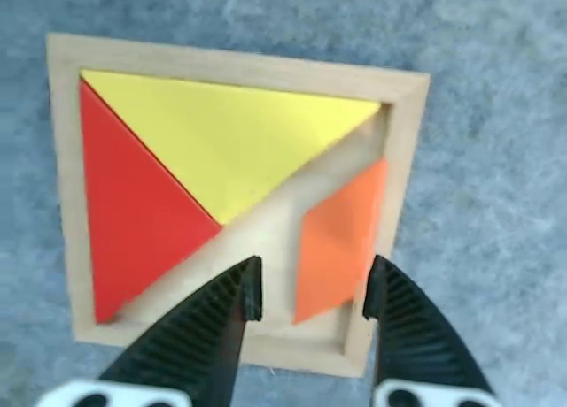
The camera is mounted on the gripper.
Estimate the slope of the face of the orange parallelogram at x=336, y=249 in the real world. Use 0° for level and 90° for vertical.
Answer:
14 degrees
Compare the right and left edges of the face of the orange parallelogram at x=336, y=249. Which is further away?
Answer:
the left edge
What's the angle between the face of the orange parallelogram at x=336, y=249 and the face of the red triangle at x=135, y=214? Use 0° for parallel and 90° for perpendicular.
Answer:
14 degrees
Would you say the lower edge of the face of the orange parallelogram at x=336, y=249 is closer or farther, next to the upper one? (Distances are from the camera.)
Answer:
farther
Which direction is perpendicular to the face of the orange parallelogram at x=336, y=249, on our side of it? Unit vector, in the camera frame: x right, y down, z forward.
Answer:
(-0.32, 0.32, -0.89)
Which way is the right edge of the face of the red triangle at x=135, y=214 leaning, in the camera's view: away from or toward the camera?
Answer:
toward the camera
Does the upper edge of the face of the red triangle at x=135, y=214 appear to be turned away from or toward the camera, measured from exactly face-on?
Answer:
toward the camera
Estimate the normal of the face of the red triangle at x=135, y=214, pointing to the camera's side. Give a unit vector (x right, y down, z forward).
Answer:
(-0.09, 0.36, -0.93)
